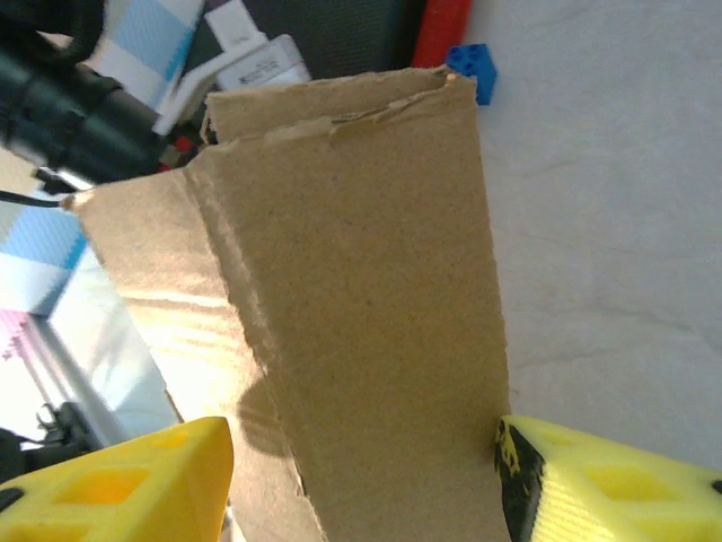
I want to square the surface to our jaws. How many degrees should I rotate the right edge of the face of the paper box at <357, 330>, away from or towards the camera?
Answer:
Turn it towards the camera by 21 deg
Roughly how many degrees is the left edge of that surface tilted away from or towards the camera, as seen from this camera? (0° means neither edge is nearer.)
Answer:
Towards by 22 deg
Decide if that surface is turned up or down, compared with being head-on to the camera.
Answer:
Down
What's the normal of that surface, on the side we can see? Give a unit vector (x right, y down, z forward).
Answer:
x=0.36, y=0.24, z=-0.90
